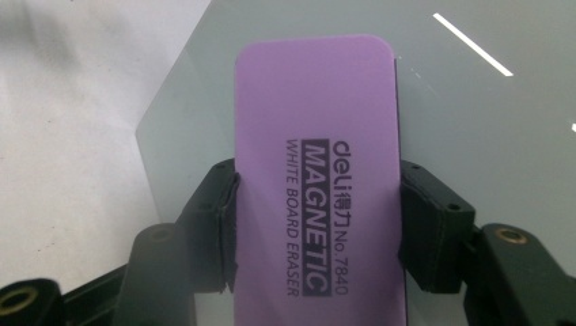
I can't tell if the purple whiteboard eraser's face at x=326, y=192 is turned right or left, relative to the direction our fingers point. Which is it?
Left
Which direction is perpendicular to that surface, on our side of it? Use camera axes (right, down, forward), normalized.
x=-0.15, y=-0.06, z=-0.99
